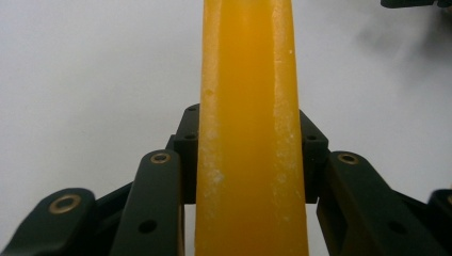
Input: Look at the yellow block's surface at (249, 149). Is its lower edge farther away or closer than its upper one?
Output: Closer.
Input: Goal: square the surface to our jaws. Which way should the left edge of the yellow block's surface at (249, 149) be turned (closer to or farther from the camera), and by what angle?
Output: Turn it closer to the camera by 2°.
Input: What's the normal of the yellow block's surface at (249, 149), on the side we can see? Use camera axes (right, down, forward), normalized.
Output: x=-0.03, y=-0.25, z=-0.97
